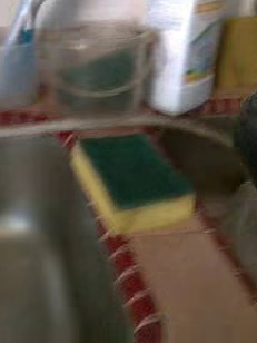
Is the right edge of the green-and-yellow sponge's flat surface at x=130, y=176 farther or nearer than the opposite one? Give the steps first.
Normal (right, down, forward): x=0.10, y=-0.76, z=-0.64
Result: farther

